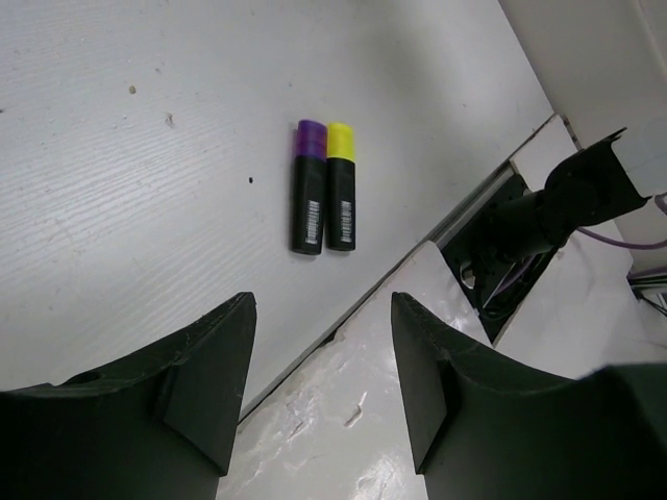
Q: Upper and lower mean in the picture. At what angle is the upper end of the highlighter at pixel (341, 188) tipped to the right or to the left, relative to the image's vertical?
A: Left by 1°.
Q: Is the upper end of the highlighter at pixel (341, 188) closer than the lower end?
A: No.
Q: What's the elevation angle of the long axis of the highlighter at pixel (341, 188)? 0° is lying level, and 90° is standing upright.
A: 5°.
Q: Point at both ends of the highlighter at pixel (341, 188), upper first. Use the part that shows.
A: (340, 123) and (342, 251)
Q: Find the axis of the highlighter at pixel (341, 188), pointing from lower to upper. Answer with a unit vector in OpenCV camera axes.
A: [-0.01, -0.99, 0.16]
